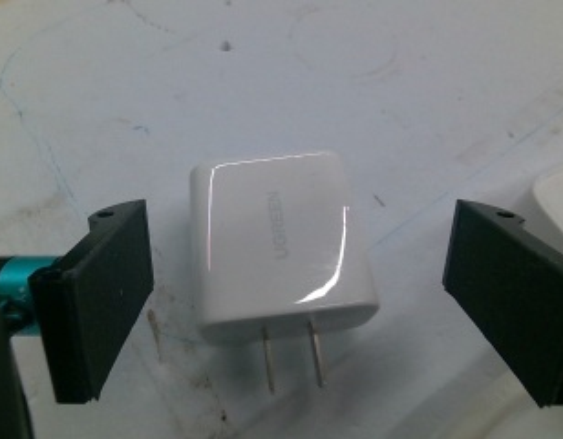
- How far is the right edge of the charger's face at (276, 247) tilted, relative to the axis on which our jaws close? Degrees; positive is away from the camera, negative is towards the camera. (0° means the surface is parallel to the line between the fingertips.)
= -1
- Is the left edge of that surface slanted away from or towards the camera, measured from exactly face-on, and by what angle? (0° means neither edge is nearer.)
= 1 degree towards
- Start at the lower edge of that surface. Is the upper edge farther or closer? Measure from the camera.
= farther
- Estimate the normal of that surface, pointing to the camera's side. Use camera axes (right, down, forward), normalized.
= x=0.03, y=-0.47, z=-0.88
